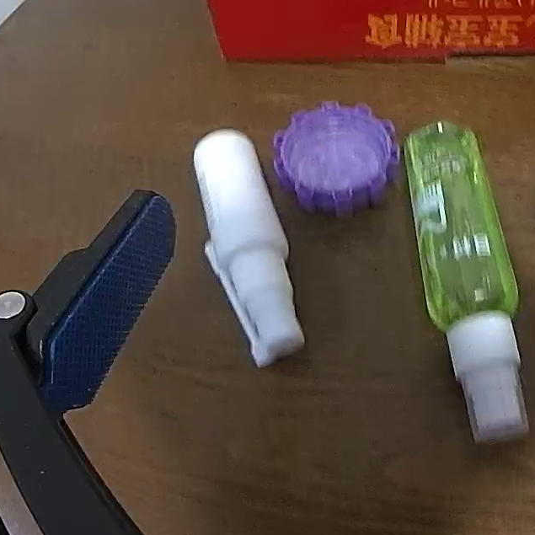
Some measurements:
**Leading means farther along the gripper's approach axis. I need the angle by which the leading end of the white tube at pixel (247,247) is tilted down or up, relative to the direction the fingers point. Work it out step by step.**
Ends: upper (220,130); lower (281,361)
Axis, lower to upper (right, down, forward): [-0.23, -0.89, 0.39]
Fingers: [0.20, -0.64, 0.74]
Result: Up by 29°.

